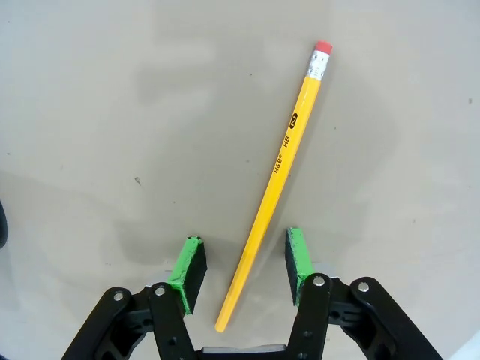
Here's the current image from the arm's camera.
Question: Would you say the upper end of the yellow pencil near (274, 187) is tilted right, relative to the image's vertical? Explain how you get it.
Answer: Ends: upper (325, 41); lower (217, 331)
Result: yes

